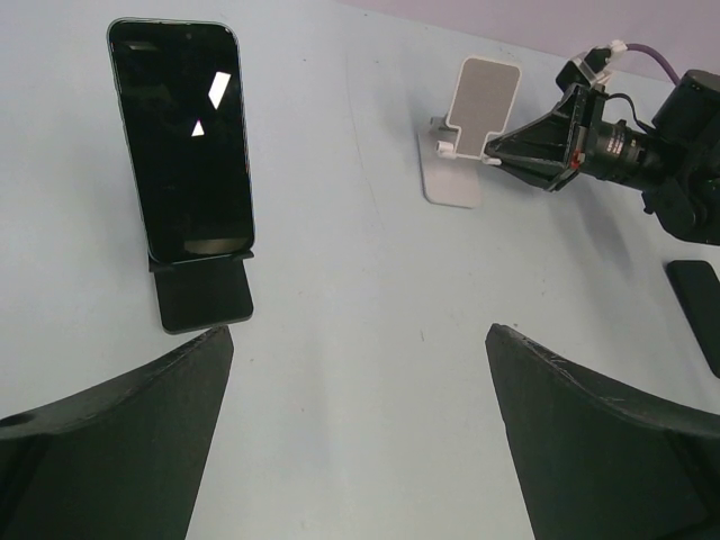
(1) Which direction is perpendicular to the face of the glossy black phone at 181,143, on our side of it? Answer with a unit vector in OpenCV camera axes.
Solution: (0.39, 0.39, -0.83)
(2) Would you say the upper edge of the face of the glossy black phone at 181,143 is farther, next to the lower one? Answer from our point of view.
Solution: No
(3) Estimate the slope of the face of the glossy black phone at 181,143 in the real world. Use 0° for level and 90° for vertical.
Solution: 49 degrees
